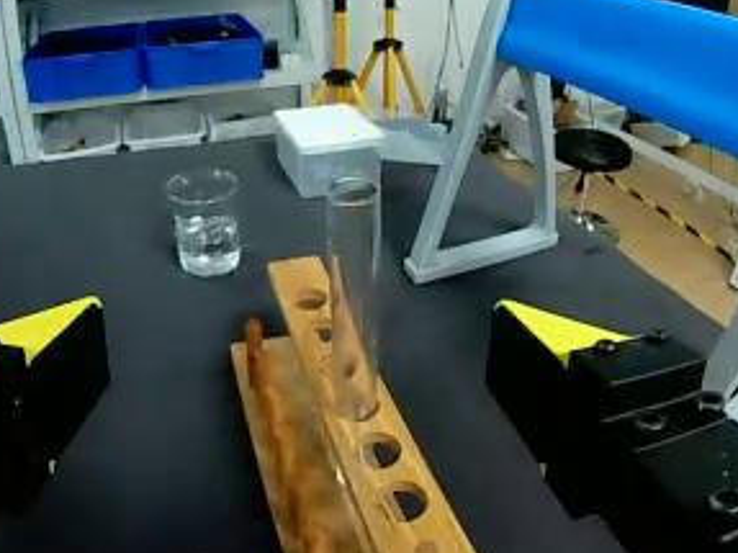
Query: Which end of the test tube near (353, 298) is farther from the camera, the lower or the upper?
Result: Lower
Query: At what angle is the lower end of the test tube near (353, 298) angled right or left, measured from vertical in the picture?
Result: Left by 1°
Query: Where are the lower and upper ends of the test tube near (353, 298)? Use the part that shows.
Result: (351, 418) and (353, 178)
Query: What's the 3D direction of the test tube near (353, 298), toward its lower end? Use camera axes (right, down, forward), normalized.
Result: (-0.02, 0.76, 0.65)
